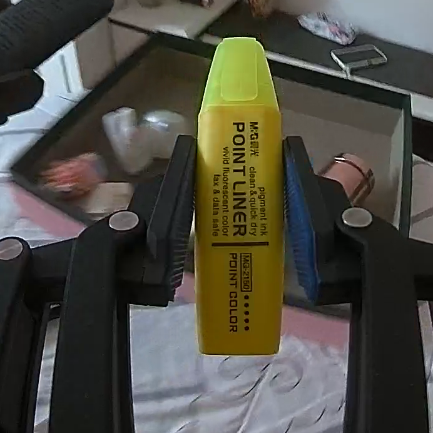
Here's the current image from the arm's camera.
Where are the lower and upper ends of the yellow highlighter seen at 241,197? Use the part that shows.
241,354 and 241,37
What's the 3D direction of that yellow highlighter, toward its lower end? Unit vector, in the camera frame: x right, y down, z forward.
x=-0.02, y=1.00, z=-0.09
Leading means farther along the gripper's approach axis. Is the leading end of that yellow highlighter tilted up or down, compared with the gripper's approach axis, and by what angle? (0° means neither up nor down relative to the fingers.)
Up by 45°
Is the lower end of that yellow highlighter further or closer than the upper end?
Closer
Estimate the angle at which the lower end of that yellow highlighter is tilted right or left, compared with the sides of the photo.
0°
